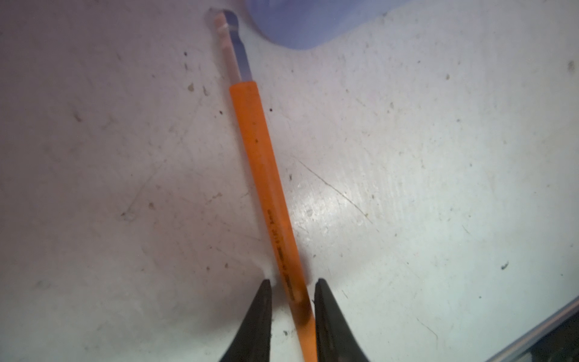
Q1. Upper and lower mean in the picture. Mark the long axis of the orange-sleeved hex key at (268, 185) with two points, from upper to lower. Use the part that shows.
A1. (222, 10) and (315, 361)

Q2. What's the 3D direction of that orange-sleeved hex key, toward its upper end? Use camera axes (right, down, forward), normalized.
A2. x=-0.24, y=-0.94, z=-0.25

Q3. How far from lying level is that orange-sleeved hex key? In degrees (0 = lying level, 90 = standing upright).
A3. 2 deg

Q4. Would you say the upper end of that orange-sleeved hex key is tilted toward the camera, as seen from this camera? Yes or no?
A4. yes

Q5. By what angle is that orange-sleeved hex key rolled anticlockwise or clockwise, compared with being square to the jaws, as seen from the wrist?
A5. anticlockwise by 14 deg

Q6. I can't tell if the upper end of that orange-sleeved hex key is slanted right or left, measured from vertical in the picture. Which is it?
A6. left

